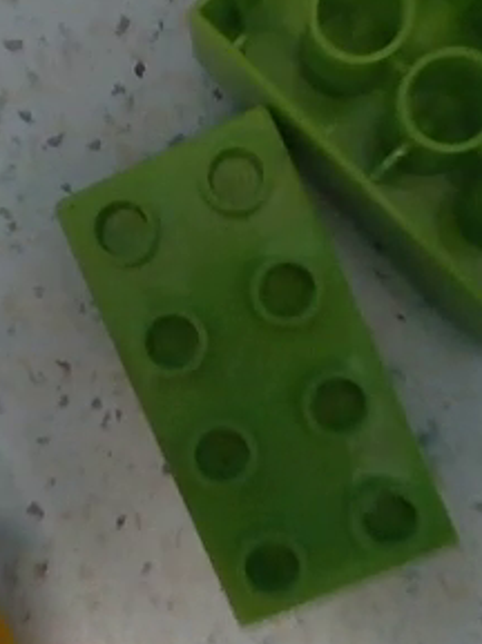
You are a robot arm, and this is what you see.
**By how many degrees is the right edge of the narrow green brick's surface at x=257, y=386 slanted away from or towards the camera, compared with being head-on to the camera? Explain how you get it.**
Normal (right, down, forward): x=0.00, y=-0.01, z=-1.00
Result: away by 1°

